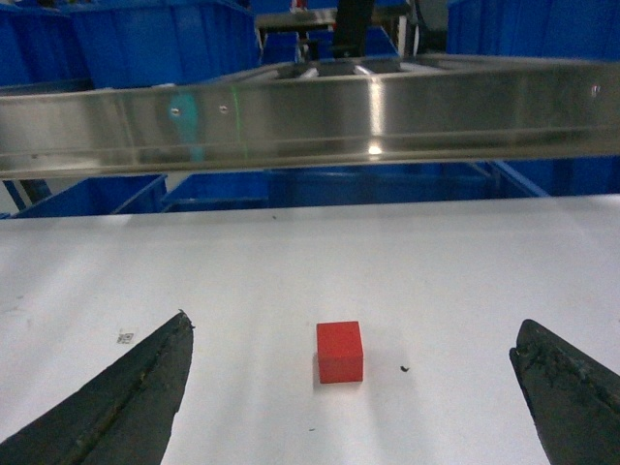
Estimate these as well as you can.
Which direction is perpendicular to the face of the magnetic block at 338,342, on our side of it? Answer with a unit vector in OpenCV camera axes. [-0.10, -0.74, -0.67]
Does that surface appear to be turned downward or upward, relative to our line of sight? Up.
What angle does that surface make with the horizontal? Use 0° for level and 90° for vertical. 9 deg.
